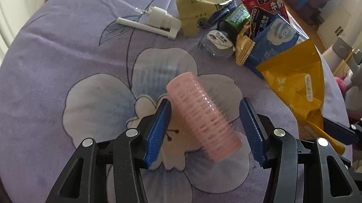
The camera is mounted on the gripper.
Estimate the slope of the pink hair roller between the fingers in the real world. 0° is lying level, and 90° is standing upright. 4 degrees
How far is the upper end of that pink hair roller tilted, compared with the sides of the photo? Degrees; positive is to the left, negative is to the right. 33
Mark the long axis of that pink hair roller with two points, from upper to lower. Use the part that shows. 177,76 and 228,156
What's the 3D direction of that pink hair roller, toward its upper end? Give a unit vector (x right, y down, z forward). [-0.50, -0.85, 0.14]
